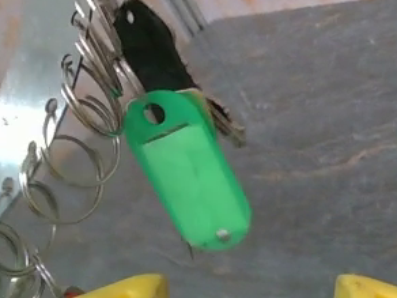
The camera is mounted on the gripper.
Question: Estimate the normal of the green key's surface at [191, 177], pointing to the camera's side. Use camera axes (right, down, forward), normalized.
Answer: [-0.16, 0.23, -0.96]

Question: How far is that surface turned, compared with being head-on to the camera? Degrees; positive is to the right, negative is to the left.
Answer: -10

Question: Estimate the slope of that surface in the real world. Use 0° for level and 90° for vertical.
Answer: 68 deg

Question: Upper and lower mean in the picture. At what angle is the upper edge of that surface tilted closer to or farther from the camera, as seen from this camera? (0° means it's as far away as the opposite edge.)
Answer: closer to the camera by 16 deg

